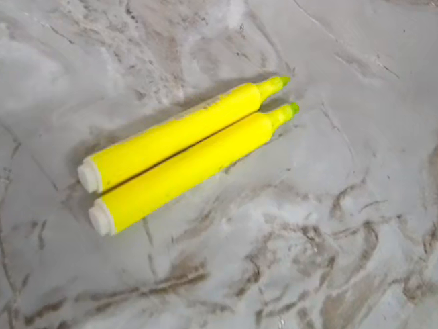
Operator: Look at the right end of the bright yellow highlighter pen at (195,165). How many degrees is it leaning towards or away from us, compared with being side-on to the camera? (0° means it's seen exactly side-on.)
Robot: Away by 29 deg.
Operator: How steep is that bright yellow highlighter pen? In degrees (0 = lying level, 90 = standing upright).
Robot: 1 deg.
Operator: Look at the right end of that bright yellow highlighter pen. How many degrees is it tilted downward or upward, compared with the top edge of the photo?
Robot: Up by 31 deg.
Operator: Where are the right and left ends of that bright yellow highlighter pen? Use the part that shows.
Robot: (297,105) and (93,225)
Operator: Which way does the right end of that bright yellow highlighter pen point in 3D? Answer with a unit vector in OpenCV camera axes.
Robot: [0.75, -0.43, 0.50]
